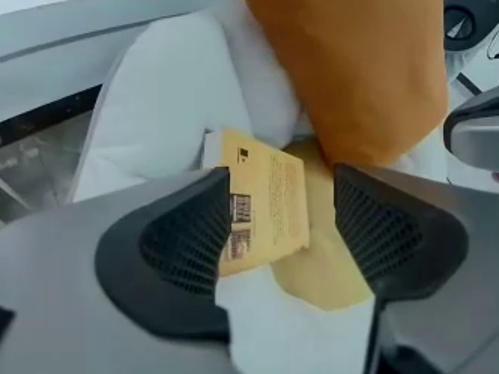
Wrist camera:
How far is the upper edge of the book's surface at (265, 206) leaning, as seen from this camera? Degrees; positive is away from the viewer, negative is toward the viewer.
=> 3
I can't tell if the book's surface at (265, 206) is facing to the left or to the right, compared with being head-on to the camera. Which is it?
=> to the right
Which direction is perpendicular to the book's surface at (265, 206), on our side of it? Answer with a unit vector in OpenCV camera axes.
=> [0.81, -0.05, -0.59]
